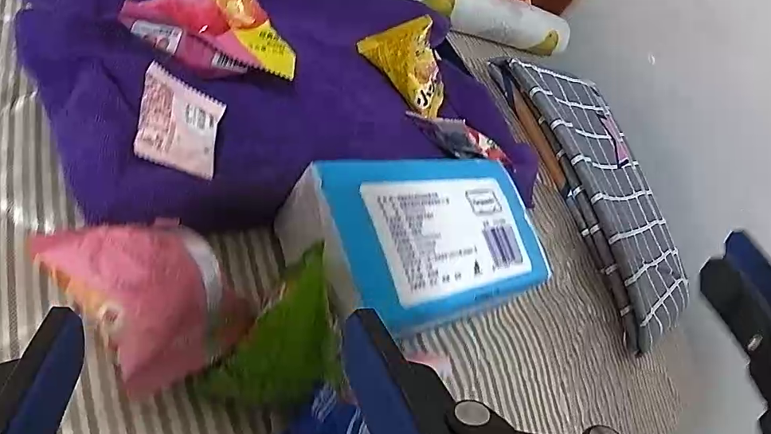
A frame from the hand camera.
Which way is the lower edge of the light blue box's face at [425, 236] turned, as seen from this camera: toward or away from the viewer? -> Toward
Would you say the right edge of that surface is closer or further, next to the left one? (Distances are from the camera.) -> Further
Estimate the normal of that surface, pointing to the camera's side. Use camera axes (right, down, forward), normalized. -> x=0.55, y=-0.47, z=-0.70
